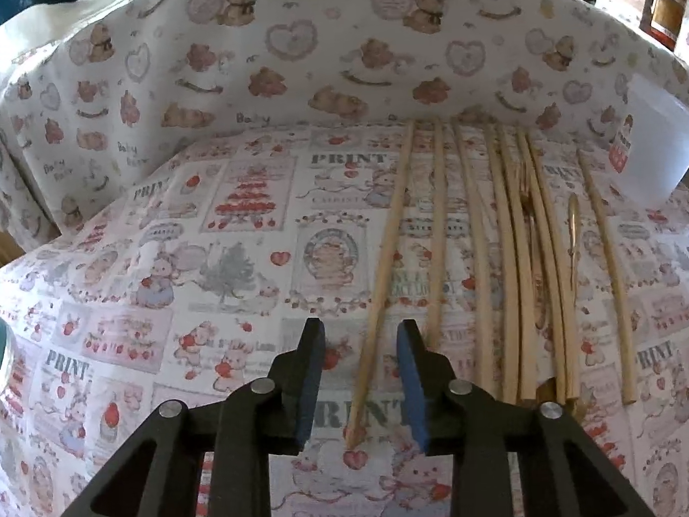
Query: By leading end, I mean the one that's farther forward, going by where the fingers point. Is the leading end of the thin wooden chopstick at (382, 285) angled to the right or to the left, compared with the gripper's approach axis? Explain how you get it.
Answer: Ends: upper (410, 120); lower (347, 448)
Axis, lower to upper (right, down, forward): [0.23, -0.78, 0.58]
Fingers: [0.03, -0.29, 0.96]
Result: Right.
